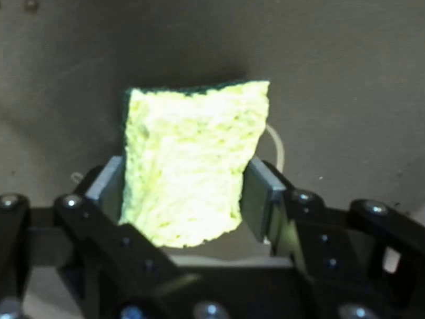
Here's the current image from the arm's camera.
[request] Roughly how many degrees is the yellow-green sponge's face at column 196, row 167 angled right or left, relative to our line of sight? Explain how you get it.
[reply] Normal (right, down, forward): x=0.42, y=0.43, z=-0.80
Result: 26 degrees right
